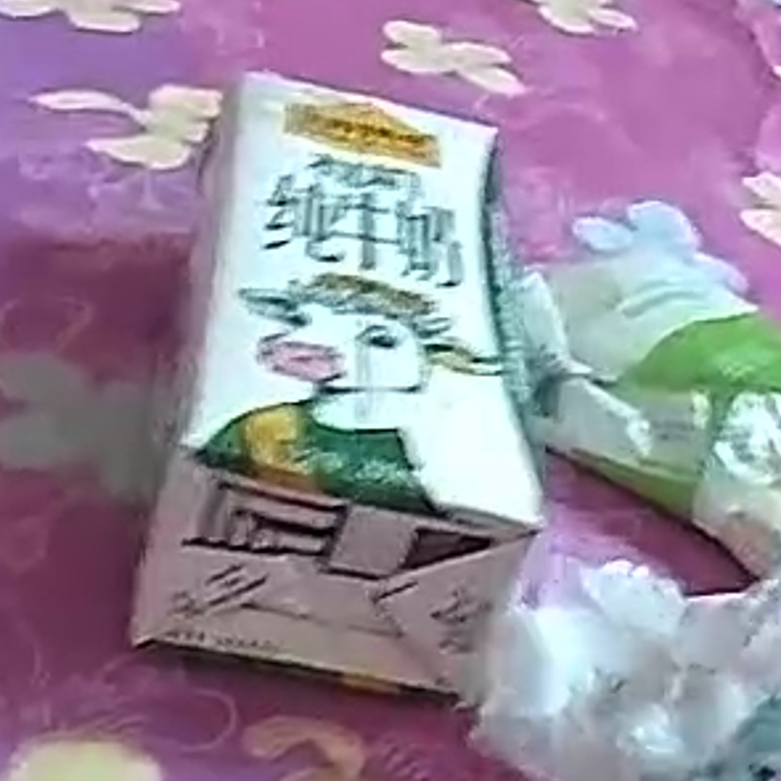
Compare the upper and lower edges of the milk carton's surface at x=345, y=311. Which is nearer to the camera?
Lower
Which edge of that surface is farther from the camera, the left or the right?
Right
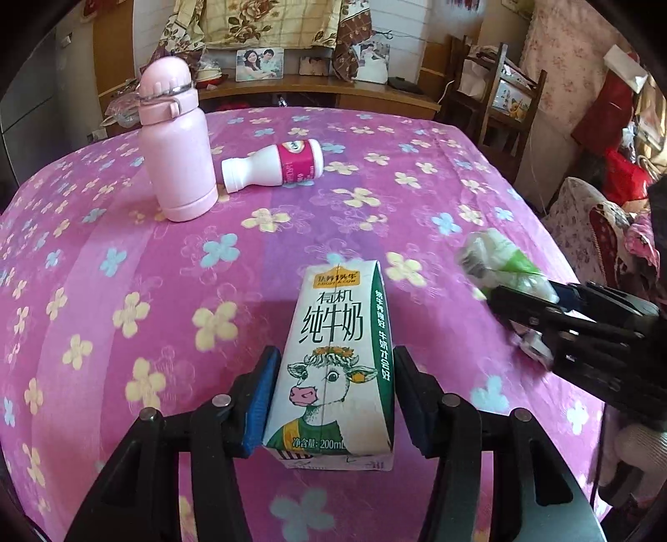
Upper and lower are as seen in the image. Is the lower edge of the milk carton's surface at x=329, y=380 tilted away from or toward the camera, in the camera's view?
Toward
